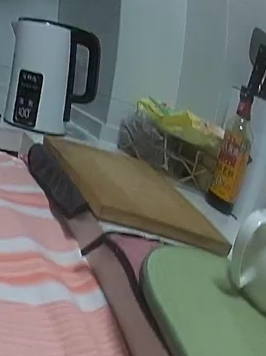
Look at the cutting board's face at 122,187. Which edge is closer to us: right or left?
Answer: The left edge
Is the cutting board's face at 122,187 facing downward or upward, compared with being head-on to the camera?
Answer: Upward
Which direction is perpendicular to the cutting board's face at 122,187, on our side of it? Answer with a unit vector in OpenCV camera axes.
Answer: x=0.33, y=-0.92, z=-0.21
